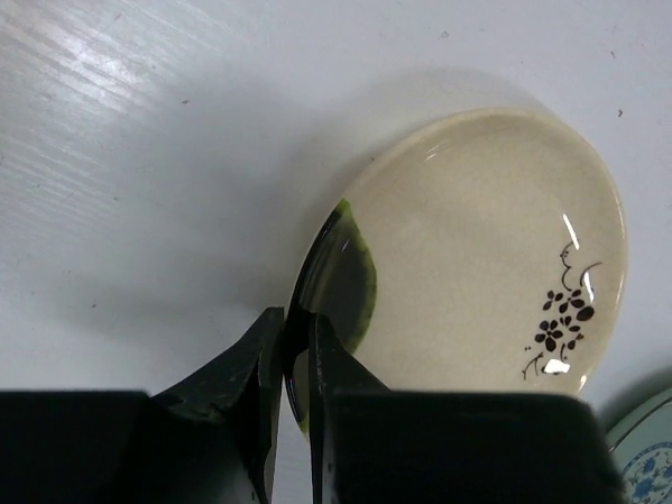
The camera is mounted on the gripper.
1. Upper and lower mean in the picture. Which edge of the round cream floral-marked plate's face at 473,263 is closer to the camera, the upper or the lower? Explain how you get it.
Normal (right, down, forward): [0.32, 0.25, -0.91]
Result: upper
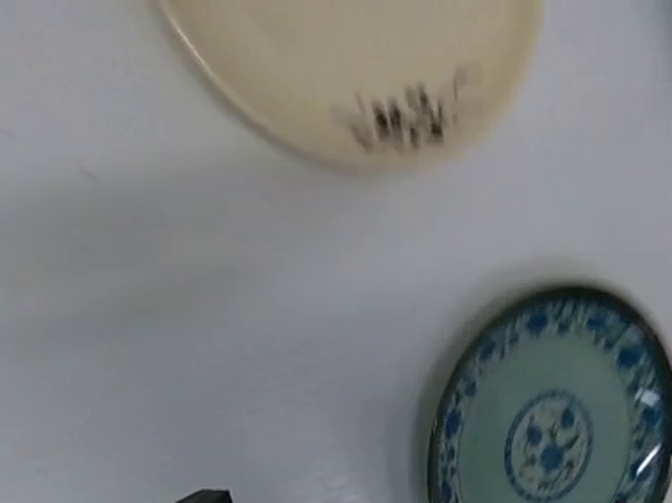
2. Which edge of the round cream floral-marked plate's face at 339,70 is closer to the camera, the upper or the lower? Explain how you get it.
Normal (right, down, forward): [0.38, -0.08, -0.92]
Result: lower
